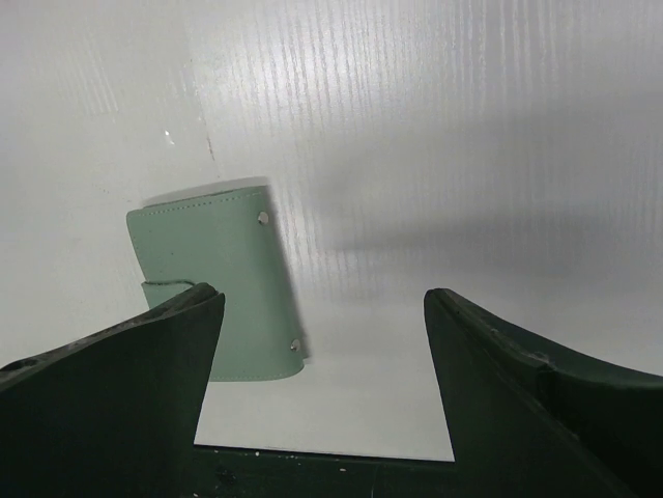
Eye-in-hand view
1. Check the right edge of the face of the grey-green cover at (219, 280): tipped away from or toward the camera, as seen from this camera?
toward
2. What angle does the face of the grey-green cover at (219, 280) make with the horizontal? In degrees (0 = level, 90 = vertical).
2 degrees
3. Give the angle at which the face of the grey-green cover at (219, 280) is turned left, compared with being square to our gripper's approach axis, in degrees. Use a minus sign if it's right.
12
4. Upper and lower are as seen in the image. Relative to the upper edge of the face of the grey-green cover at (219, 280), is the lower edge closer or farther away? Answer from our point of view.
farther away
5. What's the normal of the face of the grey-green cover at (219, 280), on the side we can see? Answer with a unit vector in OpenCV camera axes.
[-0.19, 0.29, -0.94]
